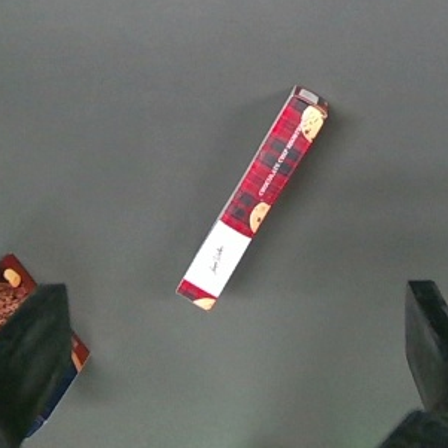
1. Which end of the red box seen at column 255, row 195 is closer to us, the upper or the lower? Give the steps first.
Ends: upper column 317, row 94; lower column 190, row 302
Axis, lower to upper (right, down, forward): x=0.49, y=-0.80, z=-0.36
Result: The upper end
